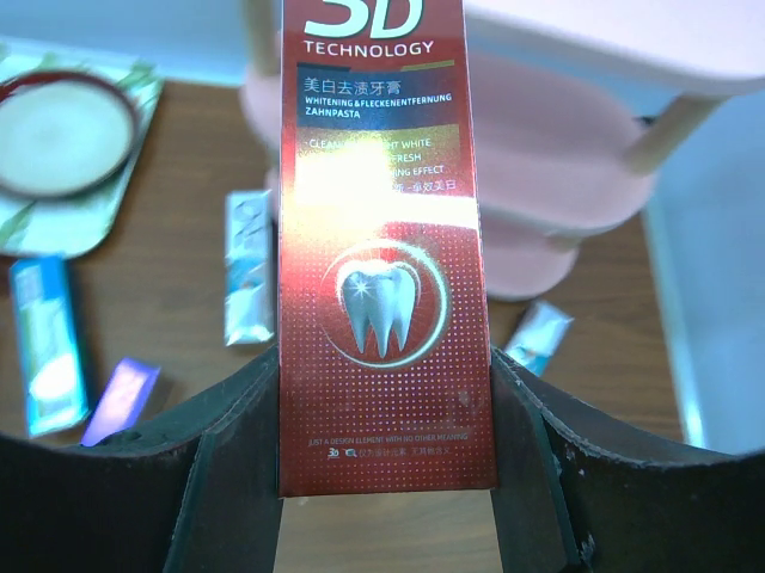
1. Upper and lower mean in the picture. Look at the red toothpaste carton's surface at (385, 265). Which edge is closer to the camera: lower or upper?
the lower edge
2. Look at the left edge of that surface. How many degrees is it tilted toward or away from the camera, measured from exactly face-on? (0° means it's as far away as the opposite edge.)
0°
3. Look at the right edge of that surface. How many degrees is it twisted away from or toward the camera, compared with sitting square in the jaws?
1° away from the camera
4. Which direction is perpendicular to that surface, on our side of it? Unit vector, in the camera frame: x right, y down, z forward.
x=0.00, y=-0.22, z=-0.98
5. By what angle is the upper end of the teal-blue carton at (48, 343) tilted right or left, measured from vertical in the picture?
9° left
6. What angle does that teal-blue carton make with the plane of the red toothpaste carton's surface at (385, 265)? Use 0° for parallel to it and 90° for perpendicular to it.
7°
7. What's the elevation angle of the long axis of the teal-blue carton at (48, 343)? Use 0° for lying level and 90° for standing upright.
0°
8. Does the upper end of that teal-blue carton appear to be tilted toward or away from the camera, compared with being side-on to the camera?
away from the camera
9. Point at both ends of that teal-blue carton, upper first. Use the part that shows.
(35, 256) and (62, 430)
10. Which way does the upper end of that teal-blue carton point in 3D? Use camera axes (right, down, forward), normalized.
x=-0.36, y=-0.88, z=0.33
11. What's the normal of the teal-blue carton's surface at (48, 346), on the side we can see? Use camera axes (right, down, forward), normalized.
x=0.10, y=-0.38, z=-0.92
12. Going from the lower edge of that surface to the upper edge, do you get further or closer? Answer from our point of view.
further
